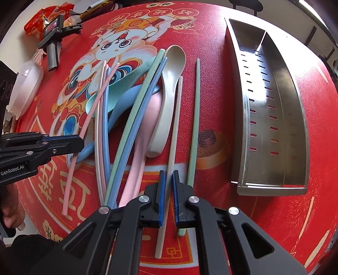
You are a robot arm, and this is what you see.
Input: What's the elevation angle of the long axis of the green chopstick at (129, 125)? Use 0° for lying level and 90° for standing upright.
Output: 5°
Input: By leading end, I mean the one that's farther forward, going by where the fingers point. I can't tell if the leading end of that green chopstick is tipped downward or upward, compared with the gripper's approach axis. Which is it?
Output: up
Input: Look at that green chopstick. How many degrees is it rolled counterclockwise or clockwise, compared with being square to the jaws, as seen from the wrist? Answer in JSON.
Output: {"direction": "CW", "degrees": 20}
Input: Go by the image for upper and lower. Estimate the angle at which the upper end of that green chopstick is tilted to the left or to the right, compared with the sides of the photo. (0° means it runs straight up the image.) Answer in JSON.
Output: {"direction": "right", "degrees": 21}
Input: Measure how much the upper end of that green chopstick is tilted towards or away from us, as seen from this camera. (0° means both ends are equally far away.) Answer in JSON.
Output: {"direction": "away", "degrees": 9}
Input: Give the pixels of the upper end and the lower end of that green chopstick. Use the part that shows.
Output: (163, 49) and (105, 205)
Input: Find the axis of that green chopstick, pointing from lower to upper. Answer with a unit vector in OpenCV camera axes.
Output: [0.32, -0.94, 0.11]
